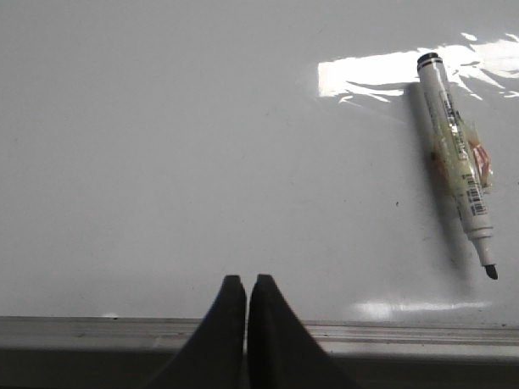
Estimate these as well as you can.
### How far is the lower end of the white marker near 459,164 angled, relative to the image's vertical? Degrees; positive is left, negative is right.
-17

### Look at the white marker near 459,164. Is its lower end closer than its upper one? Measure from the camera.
Yes

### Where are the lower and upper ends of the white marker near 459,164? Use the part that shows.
493,279 and 426,54

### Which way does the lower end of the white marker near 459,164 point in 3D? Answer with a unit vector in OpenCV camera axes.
[0.14, 0.95, -0.27]

